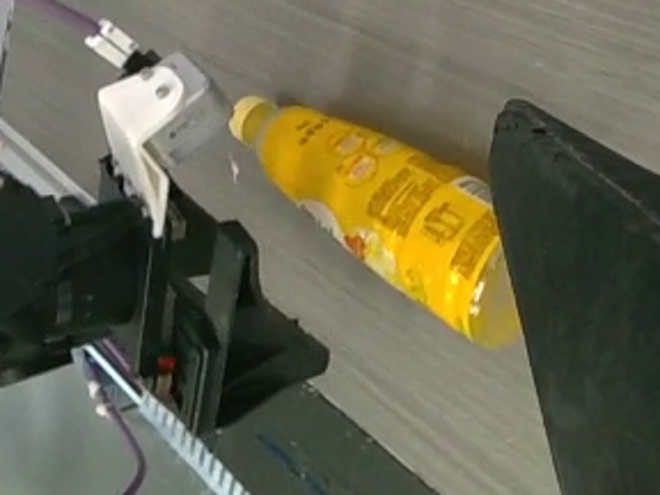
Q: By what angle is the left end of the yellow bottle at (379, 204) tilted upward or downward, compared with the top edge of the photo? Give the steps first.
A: Ends: left (241, 100); right (529, 317)
Result: 37° upward.
